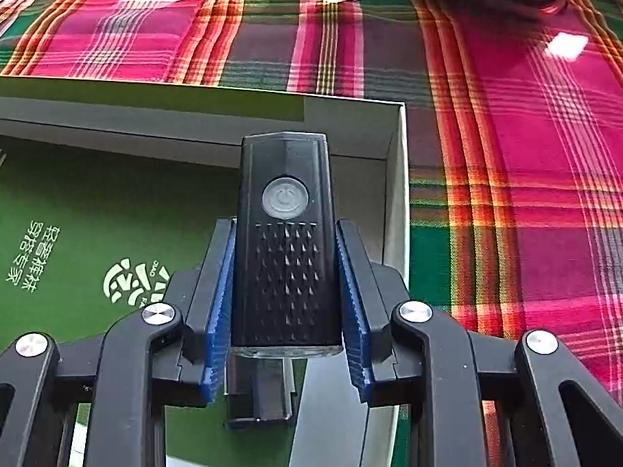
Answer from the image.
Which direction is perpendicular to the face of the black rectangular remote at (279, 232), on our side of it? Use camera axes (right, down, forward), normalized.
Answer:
[0.00, -0.39, -0.92]
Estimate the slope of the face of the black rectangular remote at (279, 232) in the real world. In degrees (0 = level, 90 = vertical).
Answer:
4 degrees
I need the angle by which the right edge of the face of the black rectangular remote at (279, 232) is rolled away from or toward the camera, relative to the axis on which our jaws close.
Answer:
toward the camera by 4 degrees
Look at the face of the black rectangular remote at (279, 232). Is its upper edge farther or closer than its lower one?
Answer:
farther
